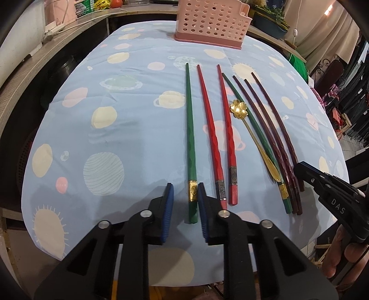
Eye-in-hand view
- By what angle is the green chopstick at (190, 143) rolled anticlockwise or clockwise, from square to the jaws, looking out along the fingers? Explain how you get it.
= Ends: upper (186, 63); lower (193, 223)
Axis, lower to upper (right, down, forward): x=-0.02, y=-0.90, z=0.43
Fingers: x=-0.01, y=-0.27, z=0.96
Result: Anticlockwise by 1°.
